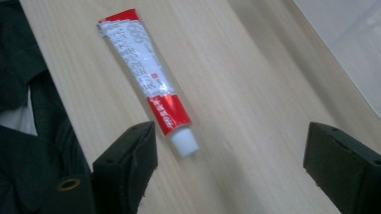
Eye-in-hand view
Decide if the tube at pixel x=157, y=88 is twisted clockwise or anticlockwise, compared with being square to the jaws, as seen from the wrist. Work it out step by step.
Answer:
Ends: upper x=118, y=12; lower x=190, y=154
Axis, lower to upper (right, down, forward): x=-0.45, y=-0.84, z=0.32
Fingers: x=0.08, y=-0.24, z=0.97
Result: anticlockwise
